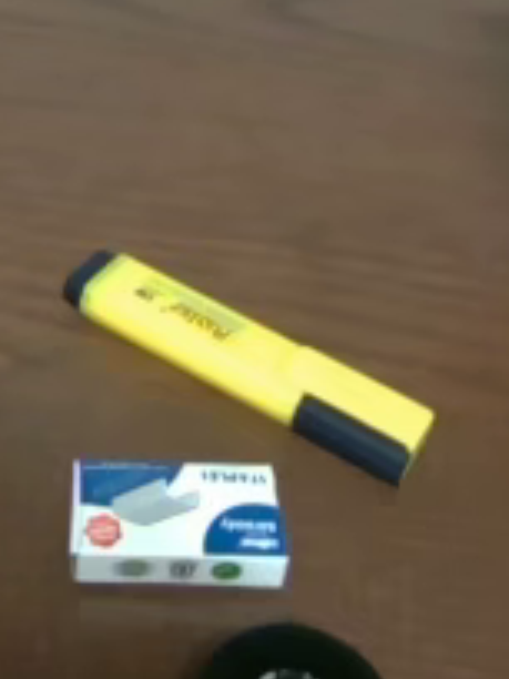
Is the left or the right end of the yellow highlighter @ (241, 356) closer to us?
The right end.
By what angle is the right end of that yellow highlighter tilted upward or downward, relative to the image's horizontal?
Downward by 28 degrees.
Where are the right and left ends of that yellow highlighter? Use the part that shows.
(419, 450) and (75, 268)
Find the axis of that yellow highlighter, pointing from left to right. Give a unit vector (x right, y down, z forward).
(0.86, 0.44, -0.27)
